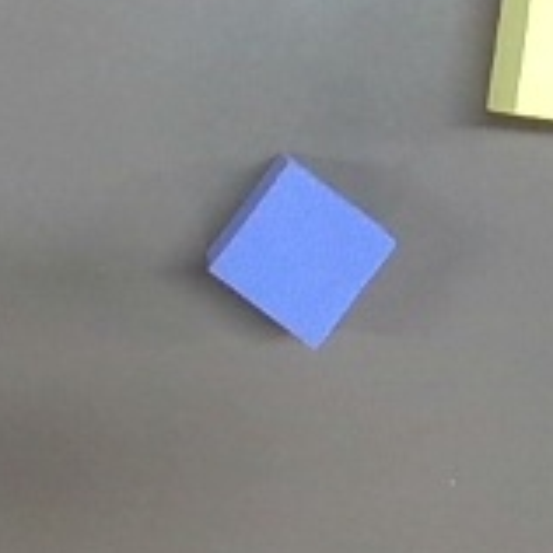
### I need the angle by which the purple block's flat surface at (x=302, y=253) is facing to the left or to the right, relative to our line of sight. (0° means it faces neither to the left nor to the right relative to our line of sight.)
Right by 2 degrees

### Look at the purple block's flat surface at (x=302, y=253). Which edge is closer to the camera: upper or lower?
Upper

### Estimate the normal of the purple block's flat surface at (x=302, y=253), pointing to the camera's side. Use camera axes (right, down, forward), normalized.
[0.02, 0.17, -0.98]

